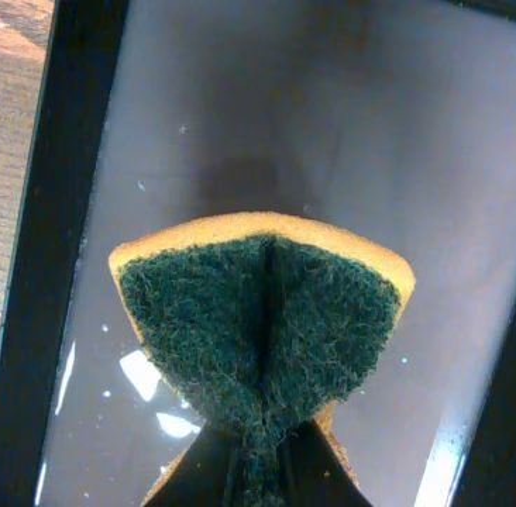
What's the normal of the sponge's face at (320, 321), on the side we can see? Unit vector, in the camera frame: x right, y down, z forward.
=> (-0.06, -0.16, -0.99)
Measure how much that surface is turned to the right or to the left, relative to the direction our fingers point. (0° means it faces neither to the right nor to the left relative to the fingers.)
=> 4° left
